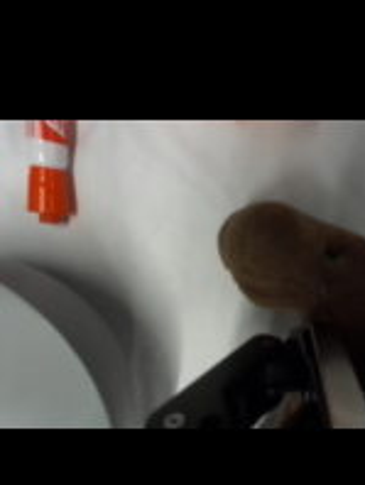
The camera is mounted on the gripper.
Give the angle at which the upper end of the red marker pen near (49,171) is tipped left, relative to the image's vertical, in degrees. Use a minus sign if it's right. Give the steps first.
Ends: upper (48,116); lower (50,222)
Result: 1
